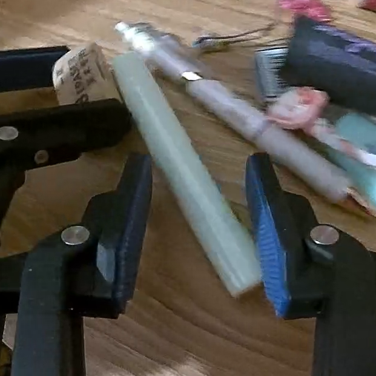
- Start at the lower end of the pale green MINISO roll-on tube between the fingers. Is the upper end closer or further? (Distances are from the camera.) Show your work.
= Ends: upper (120, 54); lower (253, 287)
Axis, lower to upper (right, down, forward): [-0.46, -0.82, 0.34]
Result: further
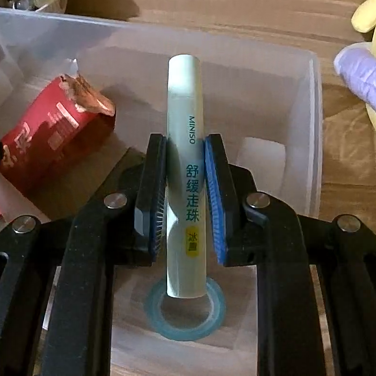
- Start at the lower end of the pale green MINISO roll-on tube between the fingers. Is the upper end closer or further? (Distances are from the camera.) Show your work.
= Ends: upper (183, 54); lower (187, 298)
Axis, lower to upper (right, down, forward): [-0.02, -0.99, 0.14]
Result: further
